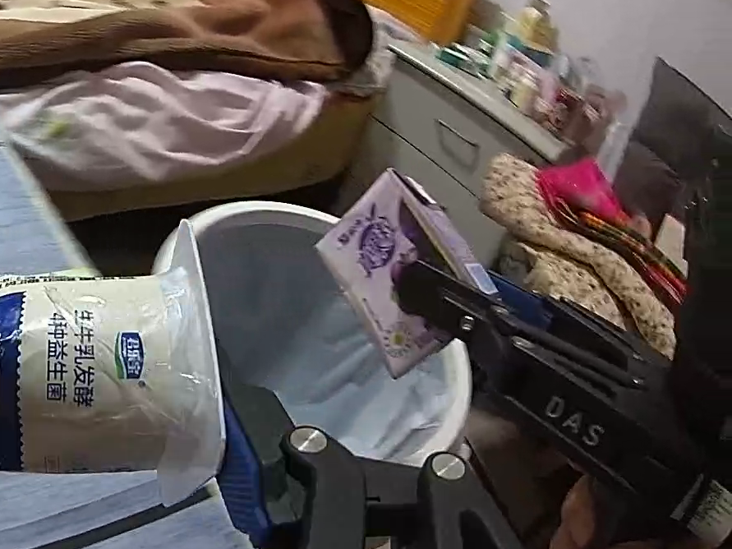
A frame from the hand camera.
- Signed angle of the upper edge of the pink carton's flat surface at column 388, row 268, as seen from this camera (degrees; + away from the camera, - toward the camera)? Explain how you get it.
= Normal (right, down, forward): (-0.41, 0.03, -0.91)
Result: -1
